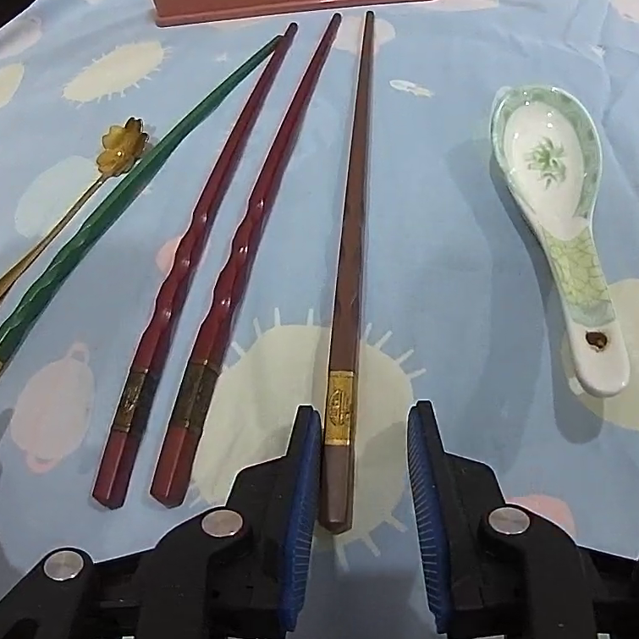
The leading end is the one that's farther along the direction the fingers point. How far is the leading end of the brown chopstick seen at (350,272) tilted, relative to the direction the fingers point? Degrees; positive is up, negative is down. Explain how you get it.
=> Ends: upper (370,12); lower (333,534)
Axis, lower to upper (right, down, forward): (0.09, -0.85, 0.52)
Fingers: (0.08, -0.30, 0.95)
Result: 41
